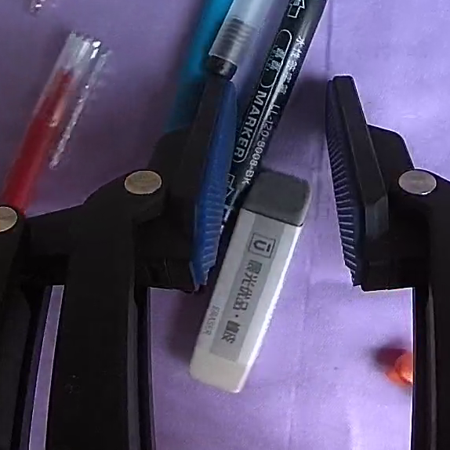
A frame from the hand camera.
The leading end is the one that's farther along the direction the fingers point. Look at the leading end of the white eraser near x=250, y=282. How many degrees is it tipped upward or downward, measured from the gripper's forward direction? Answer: 55° up.
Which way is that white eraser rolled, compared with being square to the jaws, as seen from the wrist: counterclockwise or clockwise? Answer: CW.
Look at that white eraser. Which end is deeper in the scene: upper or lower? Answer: Lower.
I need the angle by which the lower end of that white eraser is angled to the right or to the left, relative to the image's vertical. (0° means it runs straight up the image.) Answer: 19° left.
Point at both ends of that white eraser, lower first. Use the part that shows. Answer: x=212, y=388 and x=286, y=173
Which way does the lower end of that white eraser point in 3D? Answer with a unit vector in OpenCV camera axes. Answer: x=-0.30, y=0.93, z=0.21
